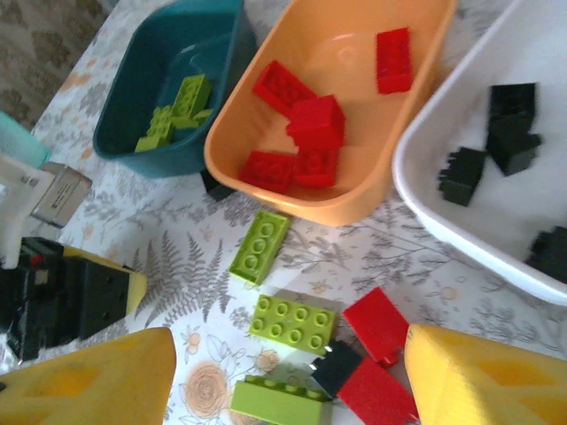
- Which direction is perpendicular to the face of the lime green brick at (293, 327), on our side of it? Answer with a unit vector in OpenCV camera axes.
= [-0.36, -0.43, -0.83]
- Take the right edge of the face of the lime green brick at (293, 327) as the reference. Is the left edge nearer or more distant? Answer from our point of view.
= more distant
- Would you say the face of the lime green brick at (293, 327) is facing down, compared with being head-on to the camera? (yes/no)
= no
